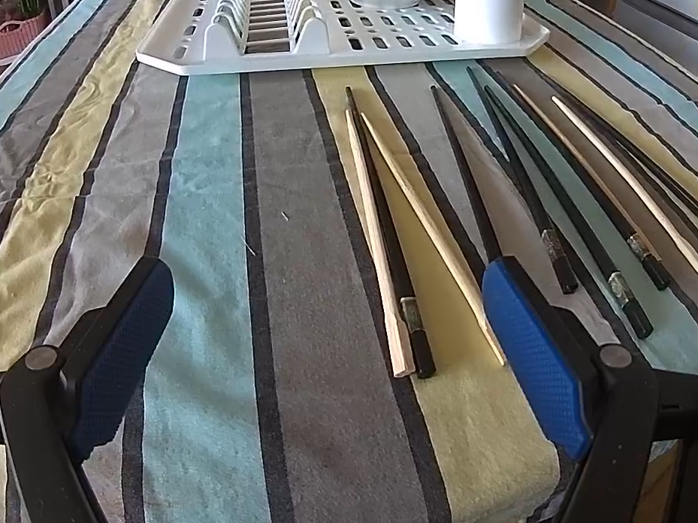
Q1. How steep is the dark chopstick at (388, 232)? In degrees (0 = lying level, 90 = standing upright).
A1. 2°.

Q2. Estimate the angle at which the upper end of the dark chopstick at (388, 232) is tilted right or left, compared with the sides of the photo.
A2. Left by 15°.

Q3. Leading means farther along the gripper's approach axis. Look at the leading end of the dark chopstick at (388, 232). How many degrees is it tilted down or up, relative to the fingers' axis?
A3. Up by 17°.

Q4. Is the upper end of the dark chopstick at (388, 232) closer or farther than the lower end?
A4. Farther.

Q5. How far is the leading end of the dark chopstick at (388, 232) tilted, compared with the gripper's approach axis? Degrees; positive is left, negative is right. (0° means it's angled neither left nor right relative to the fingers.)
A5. 5

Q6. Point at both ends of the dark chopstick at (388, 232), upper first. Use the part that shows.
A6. (347, 87) and (427, 378)

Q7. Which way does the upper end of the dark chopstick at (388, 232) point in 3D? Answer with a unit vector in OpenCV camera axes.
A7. (-0.12, -0.73, 0.67)

